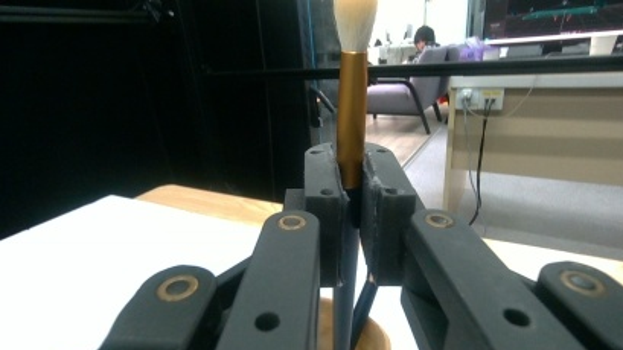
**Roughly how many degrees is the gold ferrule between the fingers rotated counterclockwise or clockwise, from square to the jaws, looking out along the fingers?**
clockwise by 1 degree

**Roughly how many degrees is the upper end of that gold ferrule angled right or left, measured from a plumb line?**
right by 5 degrees

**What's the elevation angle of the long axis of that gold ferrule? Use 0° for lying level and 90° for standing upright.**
81 degrees

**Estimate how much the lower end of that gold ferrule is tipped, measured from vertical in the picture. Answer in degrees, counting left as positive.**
2

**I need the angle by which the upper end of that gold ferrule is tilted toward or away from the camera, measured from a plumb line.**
away by 7 degrees

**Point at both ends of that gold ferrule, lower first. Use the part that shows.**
349,188 and 355,52

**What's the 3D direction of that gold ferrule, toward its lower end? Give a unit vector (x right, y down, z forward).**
x=-0.01, y=0.97, z=0.24

